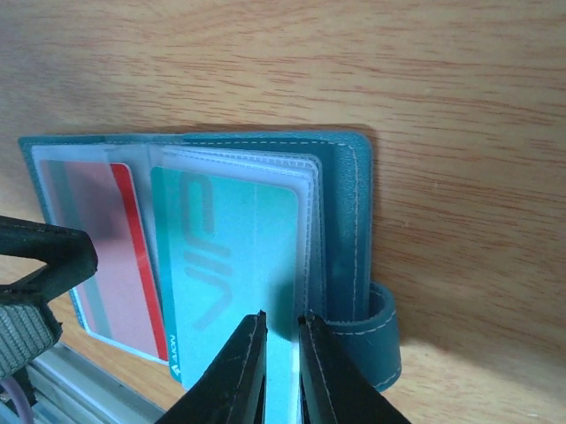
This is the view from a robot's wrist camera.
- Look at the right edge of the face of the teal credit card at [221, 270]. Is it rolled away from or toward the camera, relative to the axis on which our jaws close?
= Toward the camera
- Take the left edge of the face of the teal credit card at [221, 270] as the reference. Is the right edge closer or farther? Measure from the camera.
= Closer
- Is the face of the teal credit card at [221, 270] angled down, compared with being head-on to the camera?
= Yes
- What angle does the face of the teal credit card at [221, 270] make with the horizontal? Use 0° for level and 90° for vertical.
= 5 degrees
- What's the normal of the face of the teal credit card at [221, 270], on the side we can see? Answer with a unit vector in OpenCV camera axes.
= (-0.52, 0.25, -0.82)
